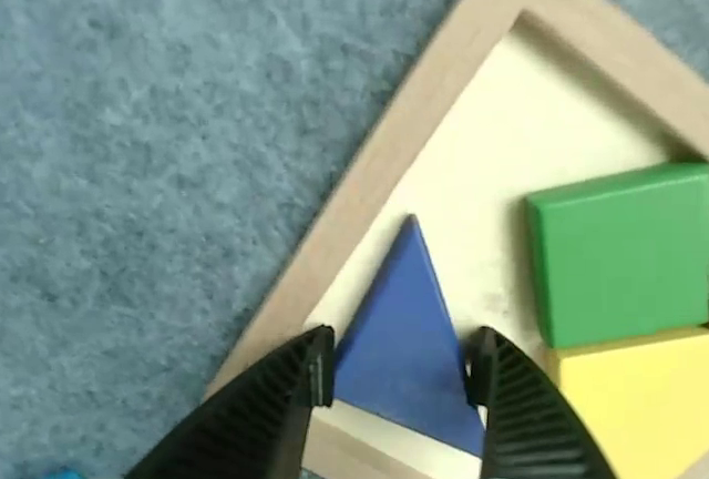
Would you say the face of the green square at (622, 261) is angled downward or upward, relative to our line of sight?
down
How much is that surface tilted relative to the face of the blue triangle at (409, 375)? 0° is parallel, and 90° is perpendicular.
9°
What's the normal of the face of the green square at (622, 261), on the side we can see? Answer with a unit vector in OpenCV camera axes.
(-0.03, 0.38, -0.93)
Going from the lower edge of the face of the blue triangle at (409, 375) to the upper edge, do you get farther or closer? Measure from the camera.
closer
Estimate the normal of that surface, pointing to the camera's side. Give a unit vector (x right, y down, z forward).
(-0.06, 0.23, -0.97)
